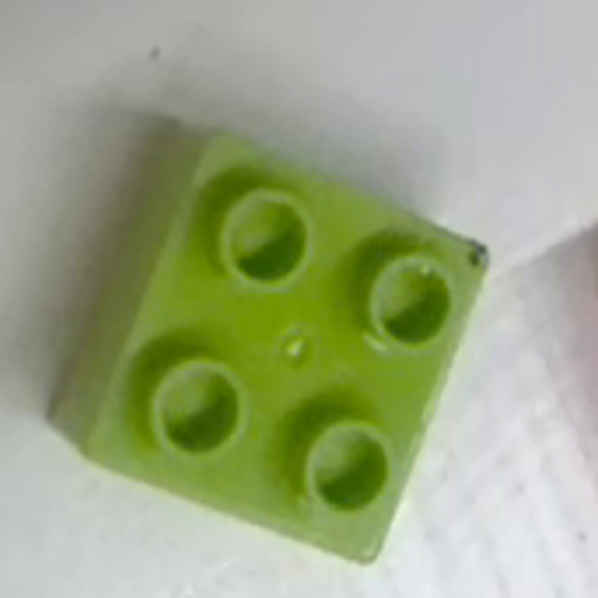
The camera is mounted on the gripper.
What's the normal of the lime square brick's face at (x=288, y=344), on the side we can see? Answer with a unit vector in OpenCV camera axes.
[0.23, 0.16, -0.96]
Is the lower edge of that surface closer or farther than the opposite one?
farther
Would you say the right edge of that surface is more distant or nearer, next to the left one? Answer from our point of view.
more distant
